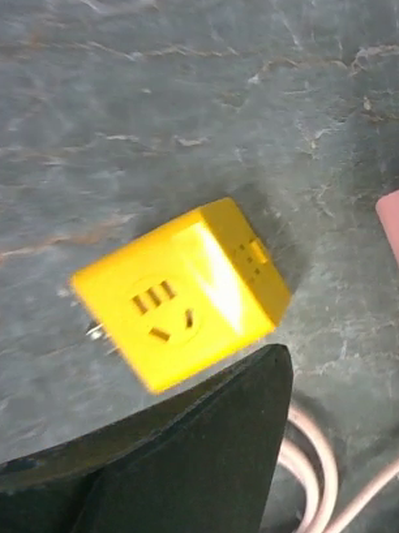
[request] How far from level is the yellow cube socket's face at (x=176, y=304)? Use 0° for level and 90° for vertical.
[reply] 0 degrees.
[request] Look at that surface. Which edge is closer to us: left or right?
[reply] The right edge.
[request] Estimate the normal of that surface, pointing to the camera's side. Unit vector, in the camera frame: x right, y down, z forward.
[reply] [-0.26, 0.19, -0.95]
